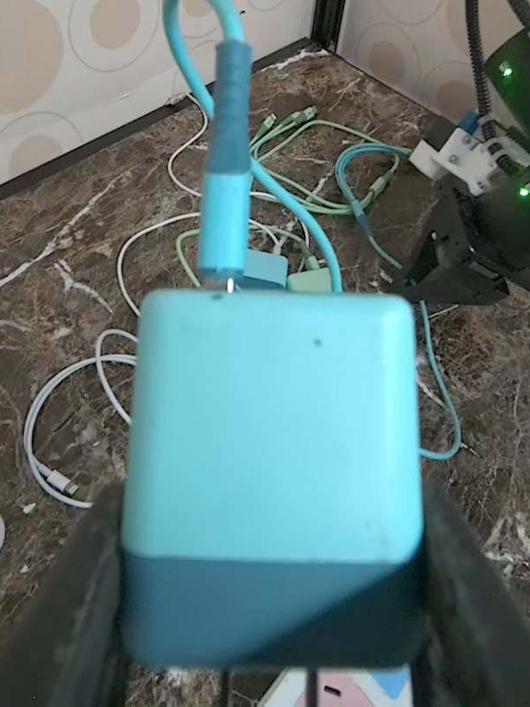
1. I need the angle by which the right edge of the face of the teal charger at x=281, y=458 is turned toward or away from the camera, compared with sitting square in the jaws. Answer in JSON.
{"direction": "none", "degrees": 0}
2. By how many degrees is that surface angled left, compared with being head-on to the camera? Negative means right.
-2
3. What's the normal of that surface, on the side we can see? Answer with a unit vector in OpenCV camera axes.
(0.00, 0.02, -1.00)
